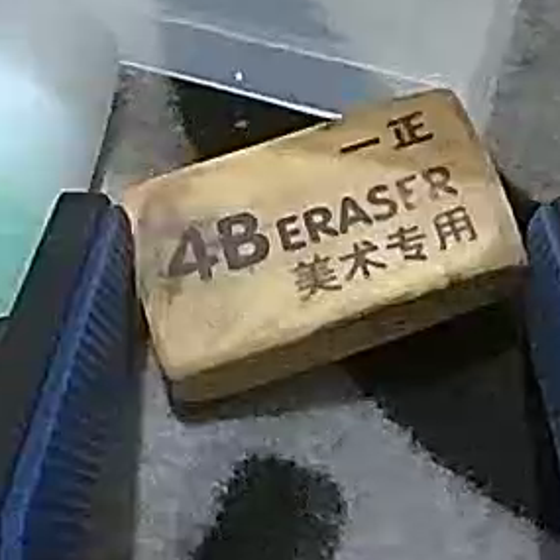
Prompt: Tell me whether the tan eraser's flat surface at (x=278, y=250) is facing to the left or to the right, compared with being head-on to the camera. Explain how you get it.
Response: Normal (right, down, forward): (-0.17, -0.16, -0.97)
Result: to the left

